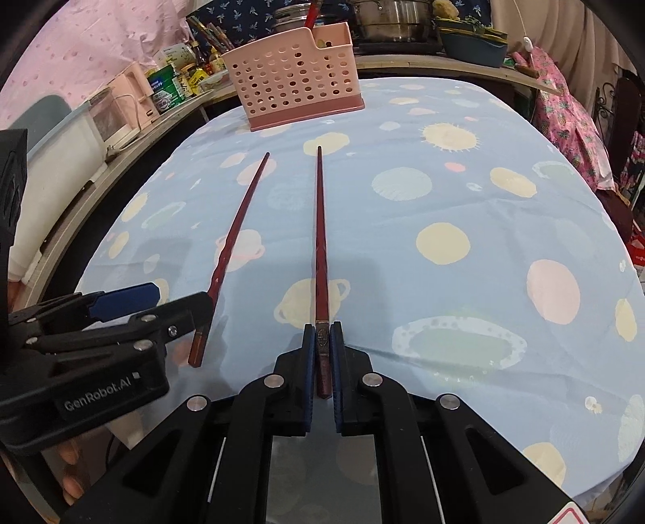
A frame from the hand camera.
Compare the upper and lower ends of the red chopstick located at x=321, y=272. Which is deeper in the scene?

upper

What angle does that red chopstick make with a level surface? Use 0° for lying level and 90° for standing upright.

2°

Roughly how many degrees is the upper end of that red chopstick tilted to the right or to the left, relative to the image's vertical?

1° left

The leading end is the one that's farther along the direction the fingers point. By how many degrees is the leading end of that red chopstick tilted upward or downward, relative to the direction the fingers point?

38° up

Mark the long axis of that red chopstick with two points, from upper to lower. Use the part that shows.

x=318, y=146 and x=324, y=398

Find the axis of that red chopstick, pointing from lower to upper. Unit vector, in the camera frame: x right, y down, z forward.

[-0.02, -0.77, 0.64]

